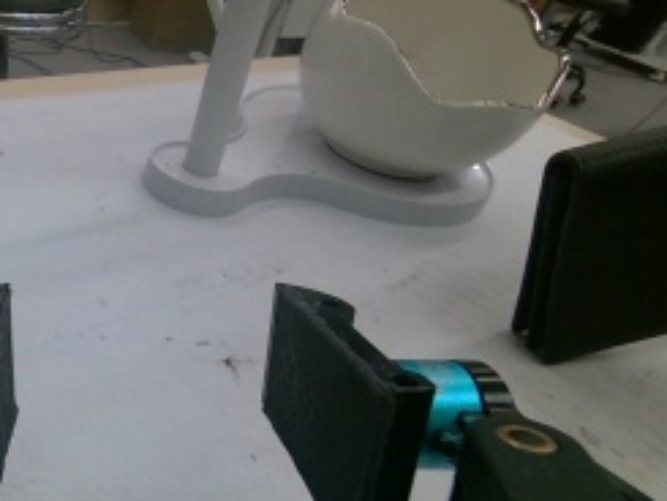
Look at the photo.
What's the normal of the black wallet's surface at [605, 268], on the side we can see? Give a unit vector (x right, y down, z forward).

[0.39, 0.27, -0.88]

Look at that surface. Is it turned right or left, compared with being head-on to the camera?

Right.

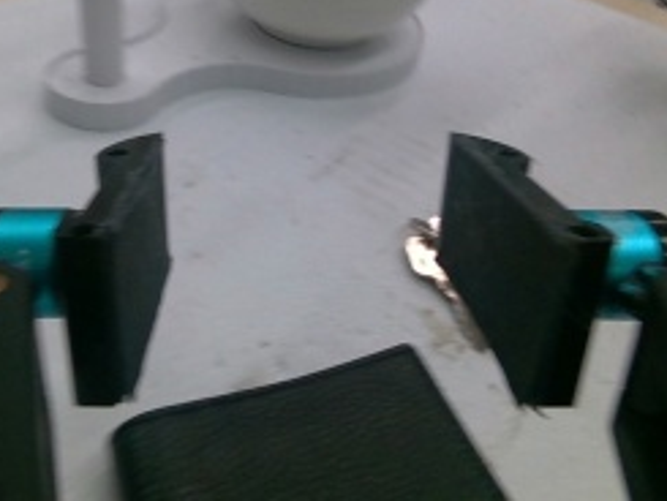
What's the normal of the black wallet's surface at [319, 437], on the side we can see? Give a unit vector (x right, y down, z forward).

[0.20, -0.67, -0.71]

